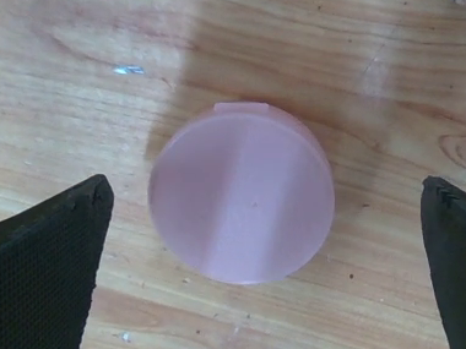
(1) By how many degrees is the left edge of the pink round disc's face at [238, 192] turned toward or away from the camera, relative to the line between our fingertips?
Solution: 2 degrees away from the camera.
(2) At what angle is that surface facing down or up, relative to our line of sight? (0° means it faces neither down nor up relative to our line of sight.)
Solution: 24 degrees down.
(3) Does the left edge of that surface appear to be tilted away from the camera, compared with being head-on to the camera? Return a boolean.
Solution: True
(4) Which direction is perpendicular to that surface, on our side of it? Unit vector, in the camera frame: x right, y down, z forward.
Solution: (-0.14, 0.38, -0.91)
